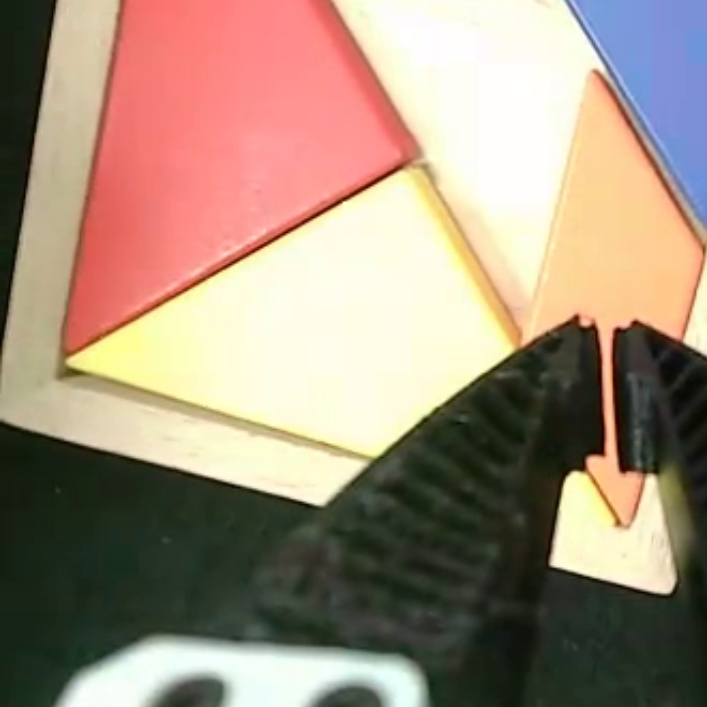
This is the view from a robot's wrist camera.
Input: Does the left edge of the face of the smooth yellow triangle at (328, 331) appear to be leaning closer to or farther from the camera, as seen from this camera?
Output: Farther.
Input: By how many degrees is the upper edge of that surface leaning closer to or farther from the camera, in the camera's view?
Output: 16 degrees closer.
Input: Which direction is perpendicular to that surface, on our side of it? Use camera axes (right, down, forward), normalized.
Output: [-0.34, 0.27, -0.90]
